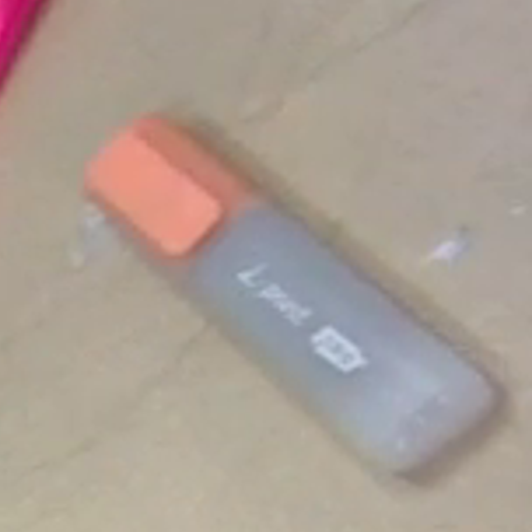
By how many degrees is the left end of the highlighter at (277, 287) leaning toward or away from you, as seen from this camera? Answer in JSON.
{"direction": "away", "degrees": 31}

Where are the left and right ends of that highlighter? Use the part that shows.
(112, 139) and (454, 444)

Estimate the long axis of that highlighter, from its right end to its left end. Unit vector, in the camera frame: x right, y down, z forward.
[-0.58, -0.63, 0.52]

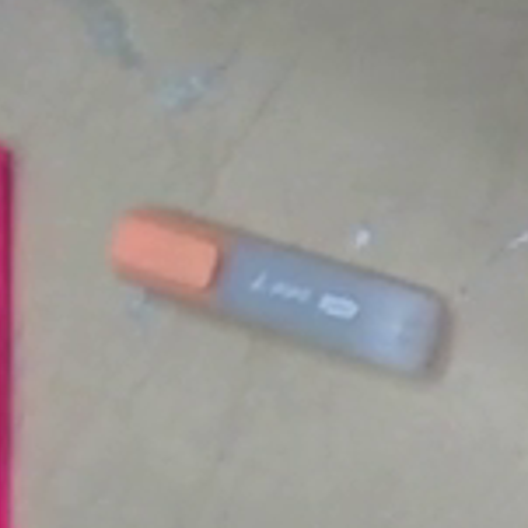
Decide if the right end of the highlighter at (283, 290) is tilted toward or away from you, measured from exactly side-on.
Toward

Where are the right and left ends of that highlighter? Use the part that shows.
(442, 342) and (113, 235)

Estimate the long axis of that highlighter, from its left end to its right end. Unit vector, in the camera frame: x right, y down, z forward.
[0.77, 0.21, -0.60]

